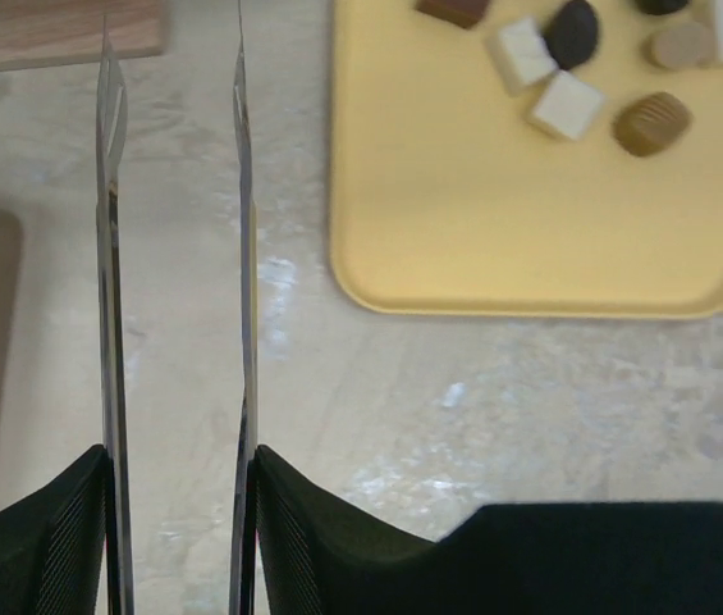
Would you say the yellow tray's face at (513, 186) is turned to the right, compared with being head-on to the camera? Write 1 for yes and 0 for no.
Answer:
1
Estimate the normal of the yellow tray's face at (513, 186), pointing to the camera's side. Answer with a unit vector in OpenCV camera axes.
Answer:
(0.20, 0.03, -0.98)
